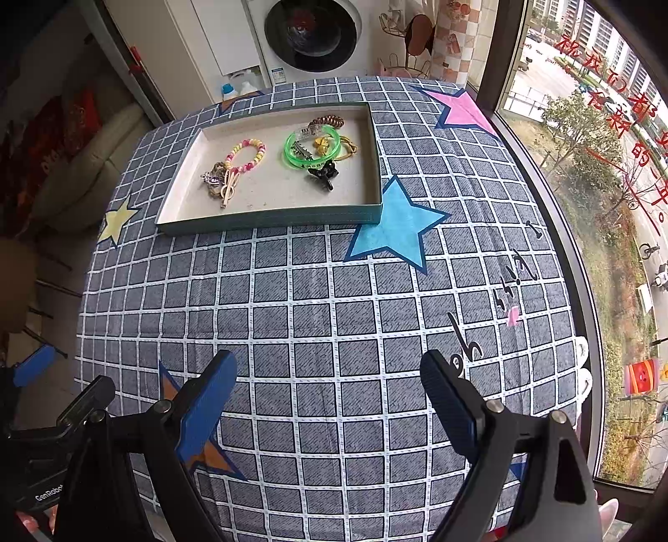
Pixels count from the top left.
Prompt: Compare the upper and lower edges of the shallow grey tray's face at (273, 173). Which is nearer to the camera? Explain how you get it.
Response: Normal (right, down, forward): x=-0.09, y=-0.37, z=-0.92
Result: lower

